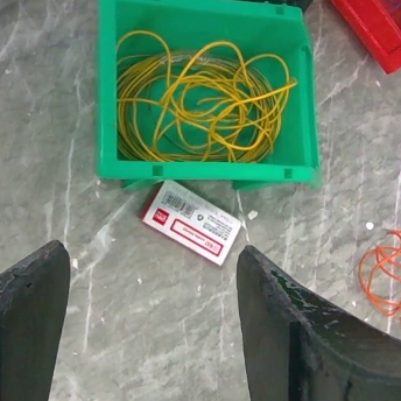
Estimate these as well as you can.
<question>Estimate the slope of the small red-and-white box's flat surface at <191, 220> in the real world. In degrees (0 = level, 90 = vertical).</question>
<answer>3°.</answer>
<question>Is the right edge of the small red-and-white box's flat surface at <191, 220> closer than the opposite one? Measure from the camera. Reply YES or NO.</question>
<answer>NO</answer>
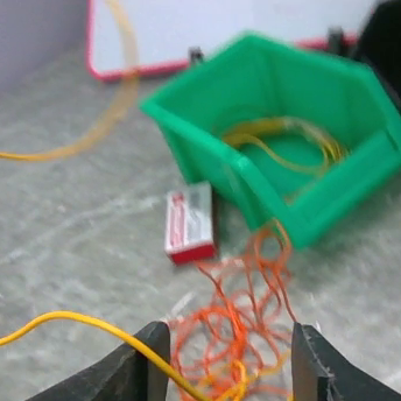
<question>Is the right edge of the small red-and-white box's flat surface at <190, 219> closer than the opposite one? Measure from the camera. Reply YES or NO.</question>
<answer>YES</answer>
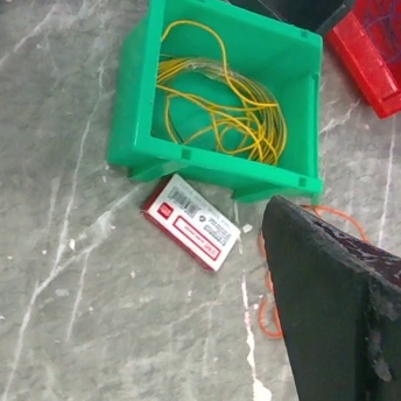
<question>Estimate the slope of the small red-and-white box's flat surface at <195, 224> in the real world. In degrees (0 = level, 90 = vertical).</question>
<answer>2°.</answer>
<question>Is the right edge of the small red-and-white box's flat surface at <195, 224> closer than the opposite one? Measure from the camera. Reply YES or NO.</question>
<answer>NO</answer>
